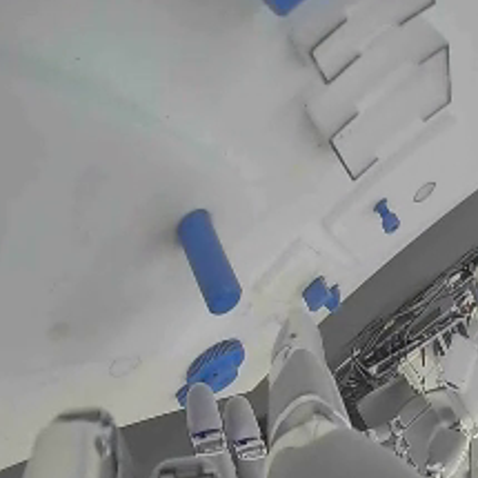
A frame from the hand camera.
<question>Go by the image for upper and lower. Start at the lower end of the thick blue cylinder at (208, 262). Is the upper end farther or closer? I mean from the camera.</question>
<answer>Farther.</answer>
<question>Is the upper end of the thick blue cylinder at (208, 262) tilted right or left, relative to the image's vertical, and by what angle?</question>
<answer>Left by 24 deg.</answer>
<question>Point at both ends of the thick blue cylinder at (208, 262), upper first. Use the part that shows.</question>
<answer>(187, 214) and (229, 309)</answer>
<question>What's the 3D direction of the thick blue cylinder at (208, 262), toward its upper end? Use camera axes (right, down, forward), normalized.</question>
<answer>x=-0.41, y=-0.64, z=0.65</answer>
